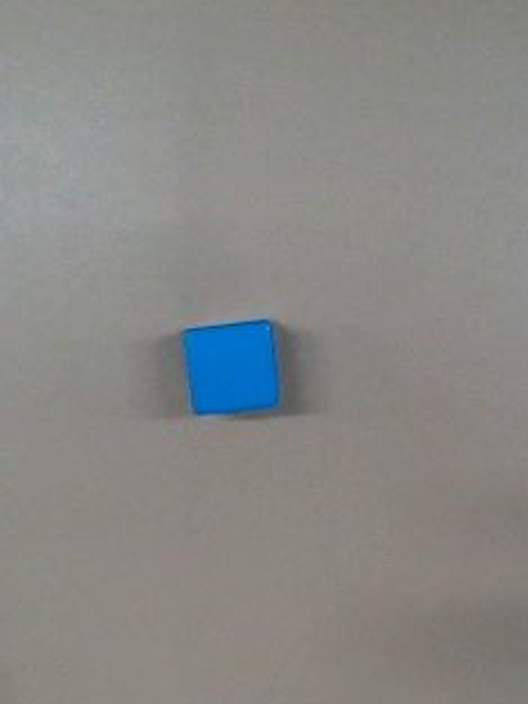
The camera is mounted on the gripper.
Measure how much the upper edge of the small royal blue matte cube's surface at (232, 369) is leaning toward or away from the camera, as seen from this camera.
2° toward.

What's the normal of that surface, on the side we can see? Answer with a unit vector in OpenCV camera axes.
[0.01, 0.02, -1.00]

